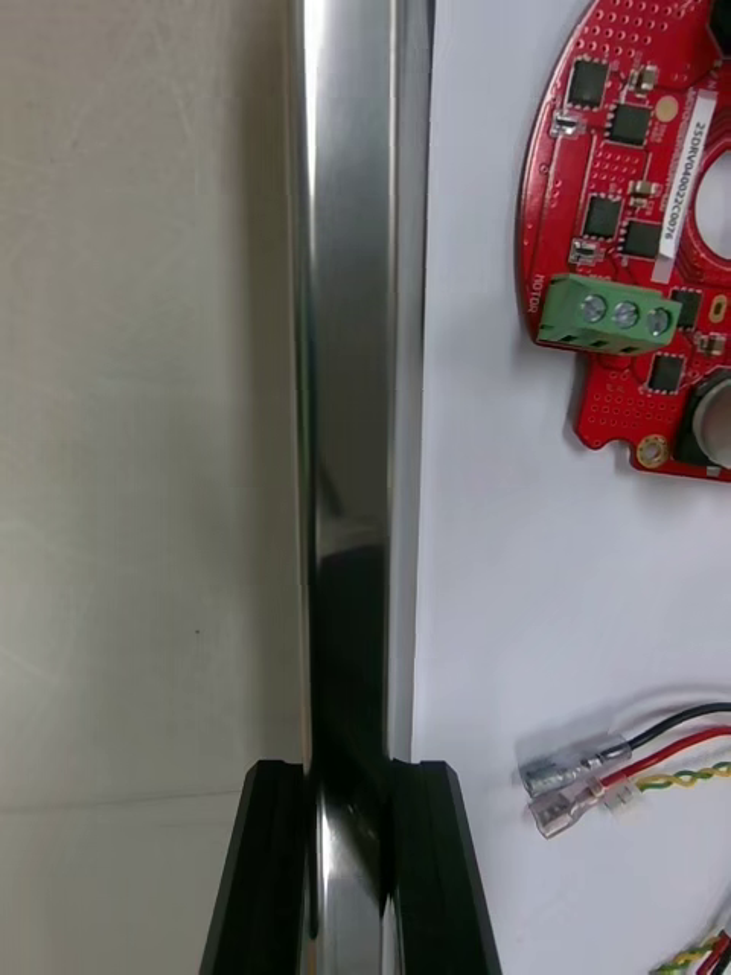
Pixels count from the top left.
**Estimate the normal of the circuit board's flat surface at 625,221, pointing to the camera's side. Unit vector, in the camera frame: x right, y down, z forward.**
x=0.12, y=0.28, z=-0.95

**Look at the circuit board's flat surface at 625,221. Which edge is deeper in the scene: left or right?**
right

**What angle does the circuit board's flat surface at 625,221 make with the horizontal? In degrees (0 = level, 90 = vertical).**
2 degrees

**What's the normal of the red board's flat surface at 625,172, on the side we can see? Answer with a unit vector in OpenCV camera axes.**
x=0.13, y=0.28, z=-0.95

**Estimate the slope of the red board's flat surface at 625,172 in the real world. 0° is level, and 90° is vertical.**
1 degree

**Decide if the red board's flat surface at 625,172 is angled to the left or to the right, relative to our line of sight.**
right

